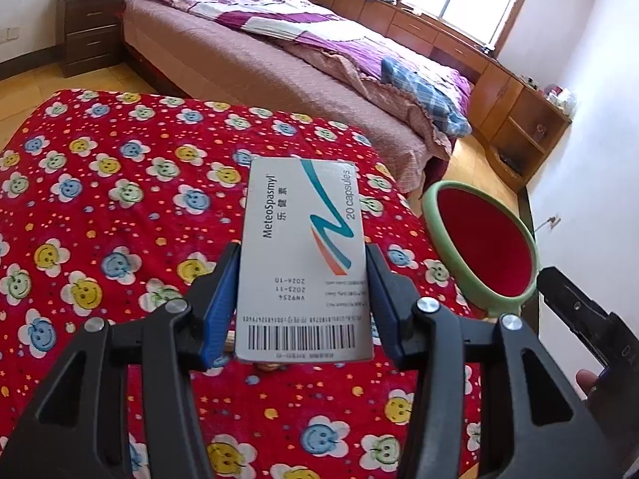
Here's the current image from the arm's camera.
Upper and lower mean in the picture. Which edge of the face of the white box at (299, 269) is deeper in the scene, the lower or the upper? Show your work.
Normal (right, down, forward): x=0.16, y=-0.38, z=-0.91
Result: the upper edge

